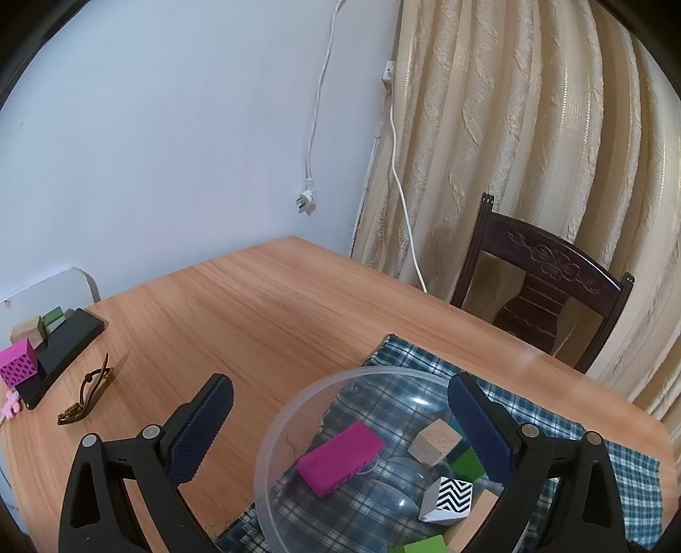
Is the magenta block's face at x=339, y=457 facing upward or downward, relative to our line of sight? up
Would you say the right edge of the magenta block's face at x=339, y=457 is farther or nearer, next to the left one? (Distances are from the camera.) farther
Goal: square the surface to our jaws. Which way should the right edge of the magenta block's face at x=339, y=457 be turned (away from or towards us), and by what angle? turn it 9 degrees towards us
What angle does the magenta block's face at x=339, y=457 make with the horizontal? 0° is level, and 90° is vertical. 3 degrees
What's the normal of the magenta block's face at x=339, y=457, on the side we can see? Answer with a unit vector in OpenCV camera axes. x=0.17, y=-0.86, z=-0.49
